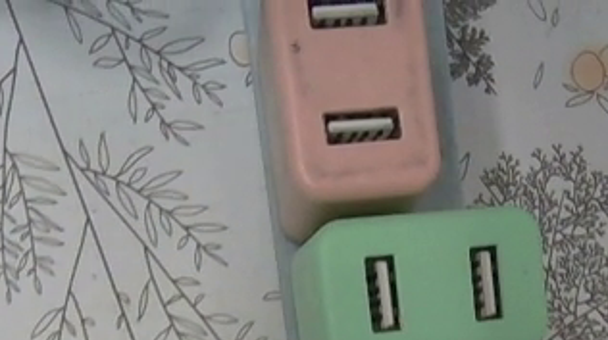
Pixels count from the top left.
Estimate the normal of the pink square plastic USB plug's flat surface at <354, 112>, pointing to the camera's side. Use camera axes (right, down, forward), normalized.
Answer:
(0.07, -0.26, -0.96)
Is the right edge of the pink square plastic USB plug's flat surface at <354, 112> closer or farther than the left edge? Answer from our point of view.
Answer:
farther
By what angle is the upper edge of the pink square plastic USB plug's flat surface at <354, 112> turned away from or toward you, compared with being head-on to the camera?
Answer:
19° away from me
